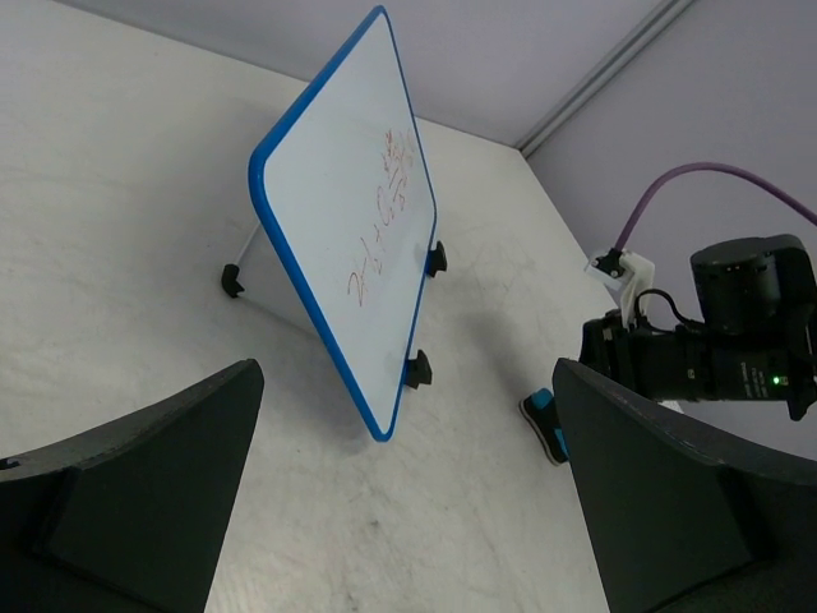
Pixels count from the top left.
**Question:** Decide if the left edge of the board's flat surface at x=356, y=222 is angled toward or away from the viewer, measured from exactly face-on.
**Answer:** toward

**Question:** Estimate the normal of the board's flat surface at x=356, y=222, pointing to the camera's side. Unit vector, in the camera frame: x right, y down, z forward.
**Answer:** (0.96, -0.09, -0.28)

